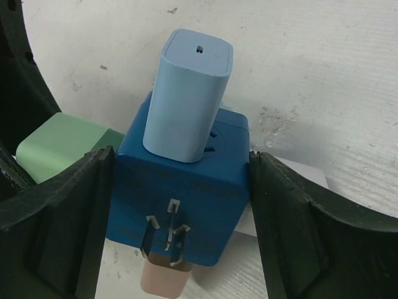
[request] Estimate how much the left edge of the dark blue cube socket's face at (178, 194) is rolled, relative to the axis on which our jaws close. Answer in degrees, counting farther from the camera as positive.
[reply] 9
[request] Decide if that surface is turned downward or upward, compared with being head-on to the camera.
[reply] Down
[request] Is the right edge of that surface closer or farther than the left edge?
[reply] Closer
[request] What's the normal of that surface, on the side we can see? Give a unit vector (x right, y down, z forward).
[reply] [-0.12, 0.55, -0.83]
